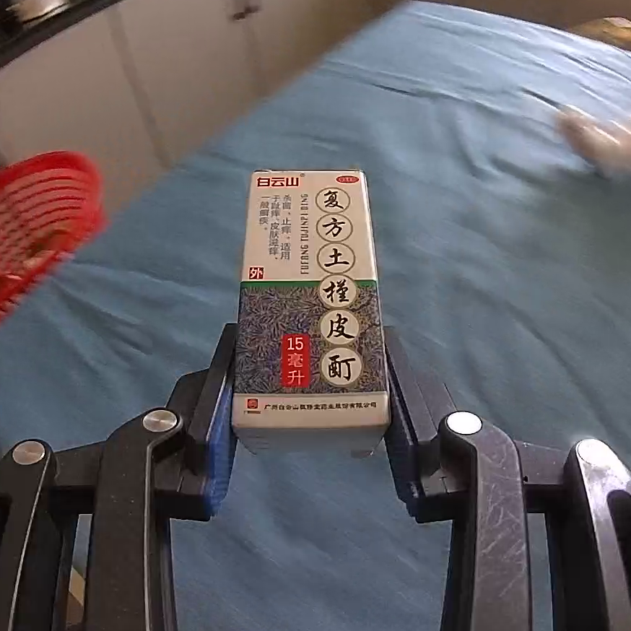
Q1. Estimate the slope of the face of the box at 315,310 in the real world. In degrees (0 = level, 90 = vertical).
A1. 9°

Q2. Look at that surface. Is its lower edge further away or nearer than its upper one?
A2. Nearer

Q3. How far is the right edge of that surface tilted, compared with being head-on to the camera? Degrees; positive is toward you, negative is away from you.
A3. 1

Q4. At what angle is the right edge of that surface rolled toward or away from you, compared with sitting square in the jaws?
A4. 2° toward

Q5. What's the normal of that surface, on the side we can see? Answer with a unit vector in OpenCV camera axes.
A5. x=-0.01, y=-0.44, z=-0.90

